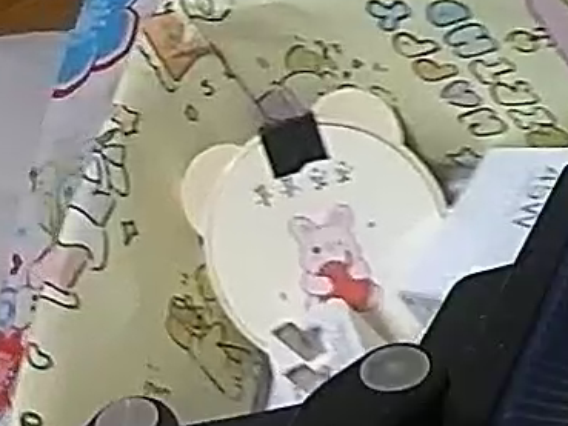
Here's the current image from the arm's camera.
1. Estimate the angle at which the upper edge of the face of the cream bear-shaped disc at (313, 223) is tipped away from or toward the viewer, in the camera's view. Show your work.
Normal (right, down, forward): (0.05, 0.13, -0.99)
Result: 8 degrees toward
